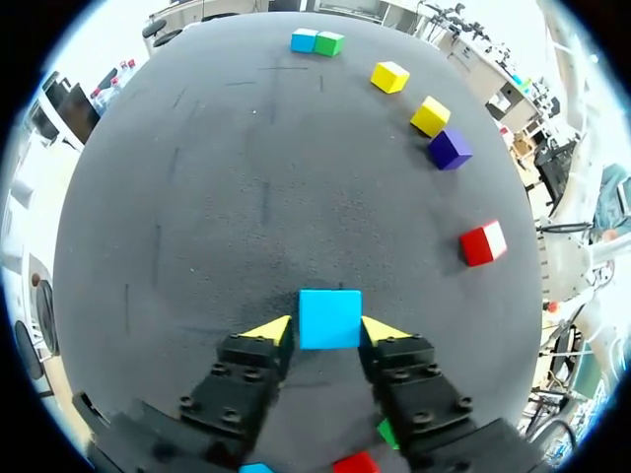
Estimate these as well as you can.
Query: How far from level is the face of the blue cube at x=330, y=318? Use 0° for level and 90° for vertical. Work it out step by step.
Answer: Normal (right, down, forward): [0.10, -0.26, -0.96]
Up: [0.13, -0.26, -0.96]
Result: 2 deg.
